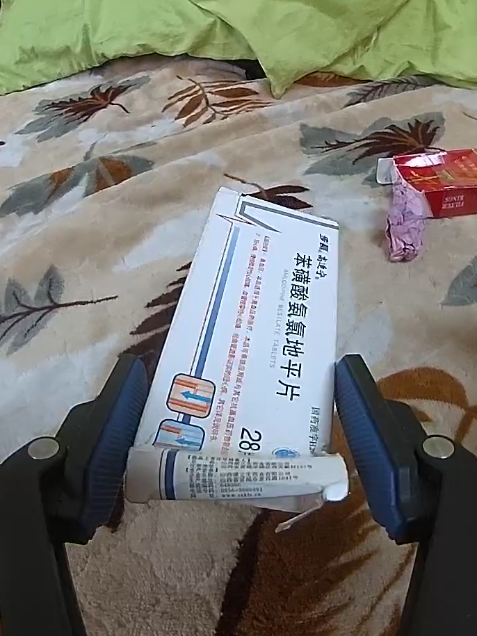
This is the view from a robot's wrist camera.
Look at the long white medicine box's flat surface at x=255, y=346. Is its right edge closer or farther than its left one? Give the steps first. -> Normal (right, down, forward): (0.16, -0.57, -0.81)
Result: farther
